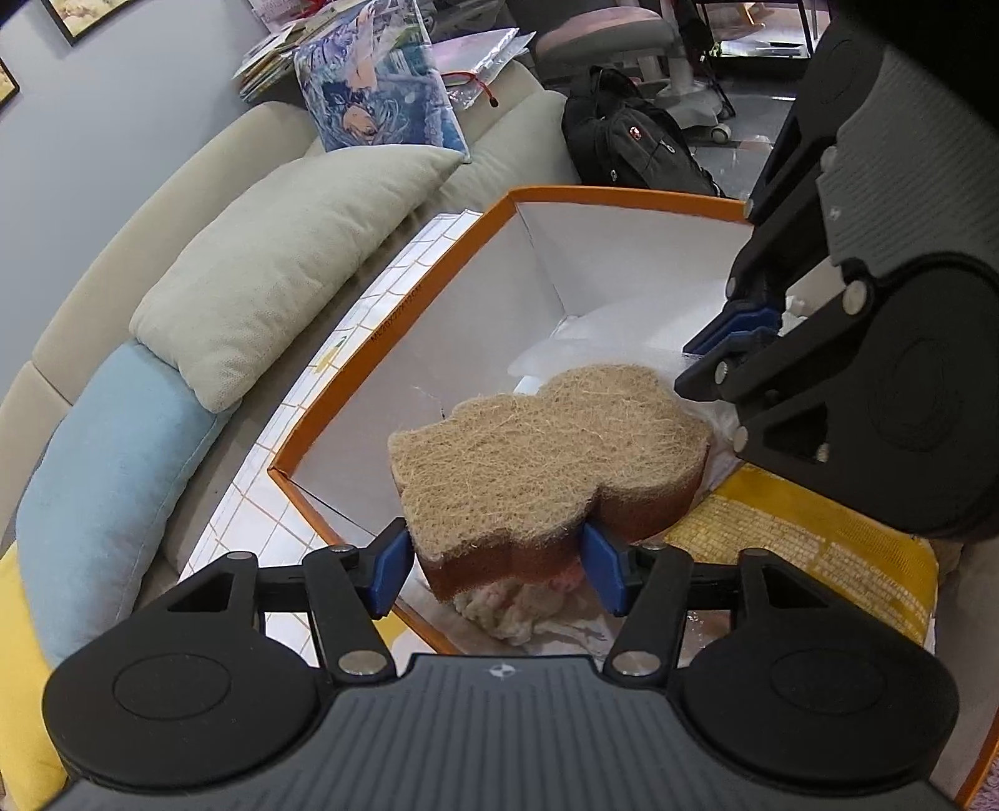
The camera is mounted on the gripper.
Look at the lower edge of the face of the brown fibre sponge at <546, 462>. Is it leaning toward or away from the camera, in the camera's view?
toward

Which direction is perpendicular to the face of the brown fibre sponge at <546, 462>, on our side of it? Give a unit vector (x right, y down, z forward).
x=-0.09, y=-0.69, z=-0.72

